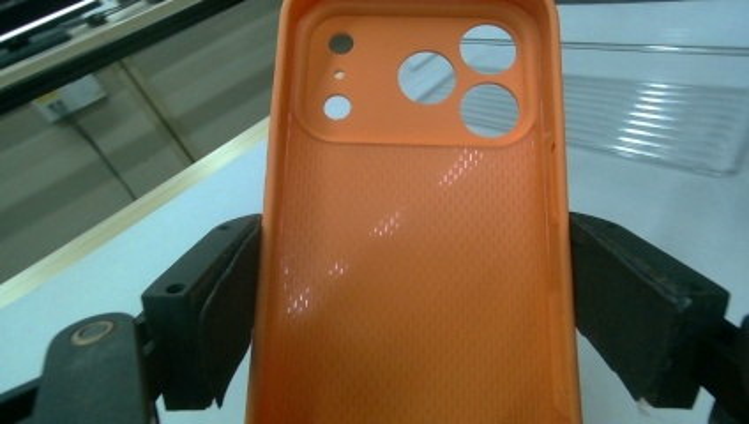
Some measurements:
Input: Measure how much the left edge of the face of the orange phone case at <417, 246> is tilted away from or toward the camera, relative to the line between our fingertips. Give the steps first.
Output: Normal (right, down, forward): (-0.03, -0.19, -0.98)
Line between the fingertips: (1.00, 0.00, 0.00)
Result: 2° away
